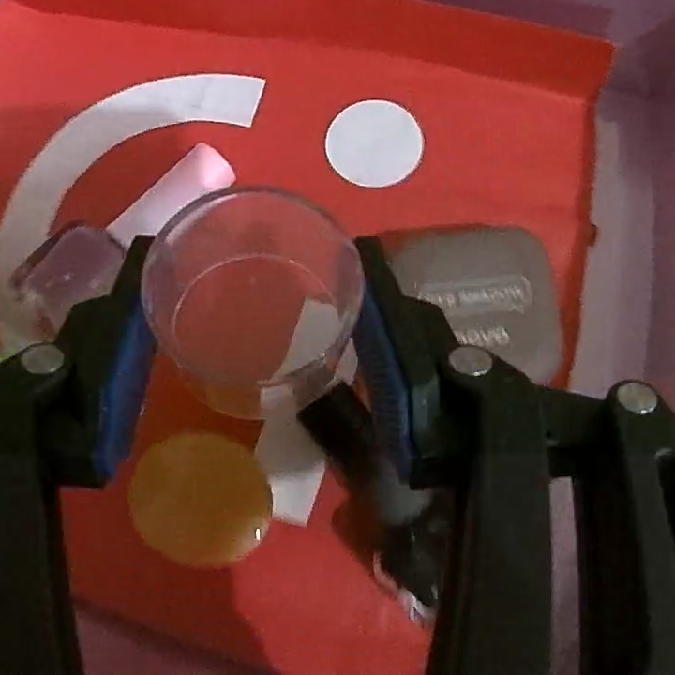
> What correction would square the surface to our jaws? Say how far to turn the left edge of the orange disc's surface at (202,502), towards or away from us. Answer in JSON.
{"turn": "towards", "degrees": 6}
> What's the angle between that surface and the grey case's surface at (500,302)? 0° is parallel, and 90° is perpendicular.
2°
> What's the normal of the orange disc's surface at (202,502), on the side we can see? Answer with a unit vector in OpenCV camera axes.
x=0.03, y=-0.18, z=-0.98
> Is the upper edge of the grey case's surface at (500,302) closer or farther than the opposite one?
farther
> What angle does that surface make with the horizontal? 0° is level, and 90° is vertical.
2°
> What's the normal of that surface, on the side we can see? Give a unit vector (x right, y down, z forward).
x=0.02, y=-0.14, z=-0.99
